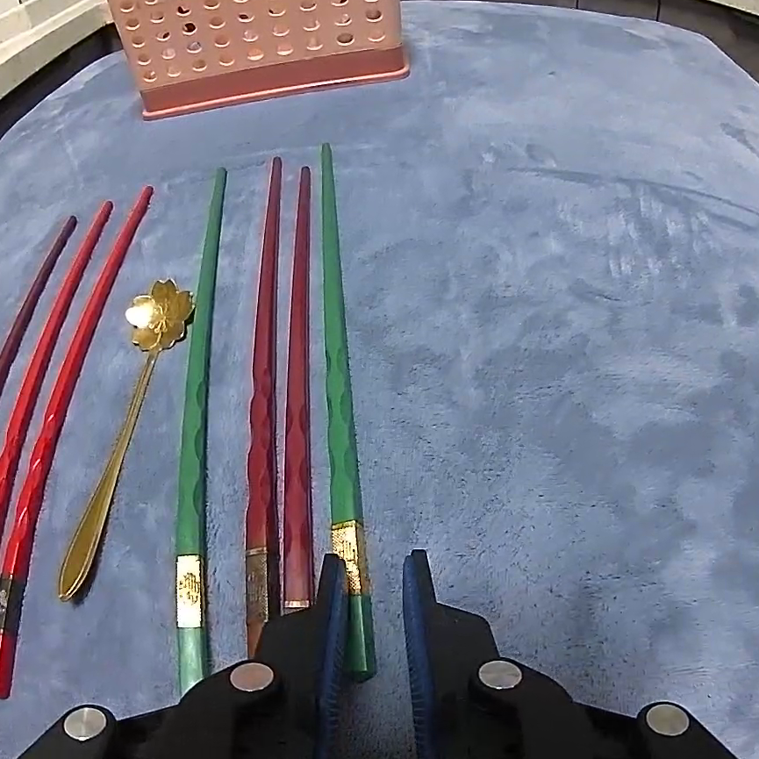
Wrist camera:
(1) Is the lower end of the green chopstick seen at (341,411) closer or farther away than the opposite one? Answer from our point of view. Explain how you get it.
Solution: Ends: lower (363,679); upper (325,144)
Axis, upper to lower (right, down, forward): x=0.10, y=0.78, z=-0.62
Result: closer
